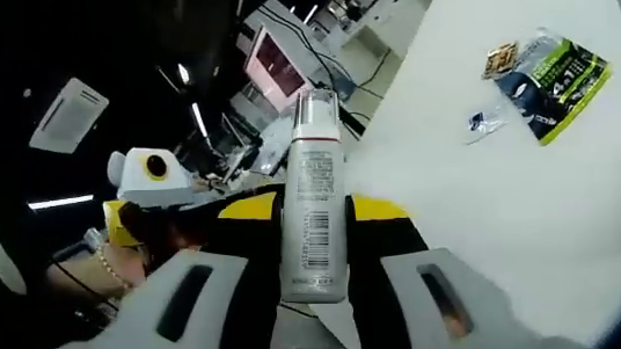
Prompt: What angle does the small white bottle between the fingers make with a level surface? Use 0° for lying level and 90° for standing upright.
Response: 20 deg.

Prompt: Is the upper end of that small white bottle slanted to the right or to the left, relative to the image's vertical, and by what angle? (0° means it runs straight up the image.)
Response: 2 deg to the right.

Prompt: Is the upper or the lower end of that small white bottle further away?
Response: The upper end.

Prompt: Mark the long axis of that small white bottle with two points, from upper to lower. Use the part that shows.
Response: (318, 90) and (310, 303)

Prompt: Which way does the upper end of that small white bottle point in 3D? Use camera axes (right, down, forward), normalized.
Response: x=0.05, y=-0.88, z=0.48

